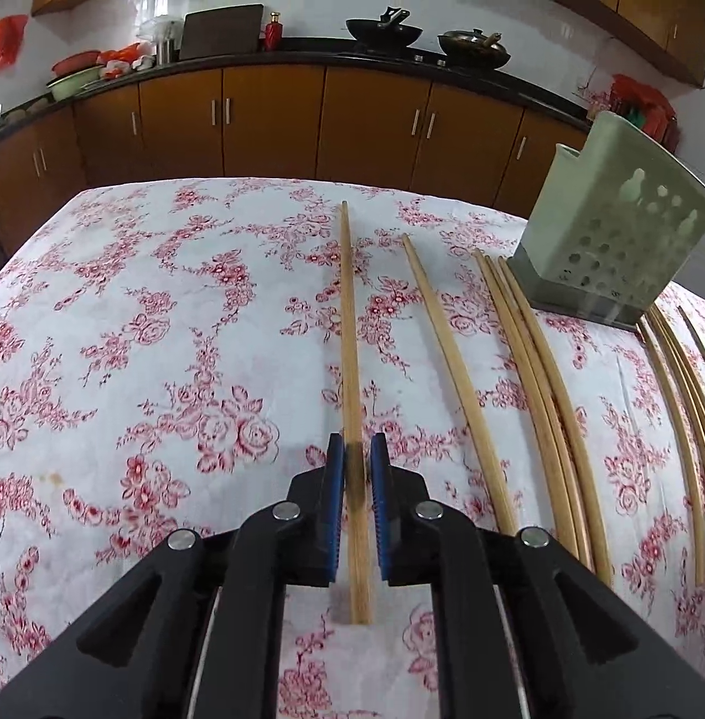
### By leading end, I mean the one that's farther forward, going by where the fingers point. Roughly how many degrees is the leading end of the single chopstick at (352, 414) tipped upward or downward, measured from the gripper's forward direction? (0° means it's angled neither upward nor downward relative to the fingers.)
Up by 36 deg.

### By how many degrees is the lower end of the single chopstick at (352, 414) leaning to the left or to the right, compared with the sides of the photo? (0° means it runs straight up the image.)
Right by 3 deg.

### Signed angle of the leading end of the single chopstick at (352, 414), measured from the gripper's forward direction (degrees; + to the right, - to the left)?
-3

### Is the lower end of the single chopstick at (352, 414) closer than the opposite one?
Yes.

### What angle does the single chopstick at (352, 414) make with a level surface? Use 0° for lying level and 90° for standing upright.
0 deg.

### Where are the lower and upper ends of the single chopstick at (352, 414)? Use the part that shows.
(363, 624) and (344, 201)

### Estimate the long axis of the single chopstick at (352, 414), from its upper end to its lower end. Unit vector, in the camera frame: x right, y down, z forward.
(0.04, 0.78, -0.62)

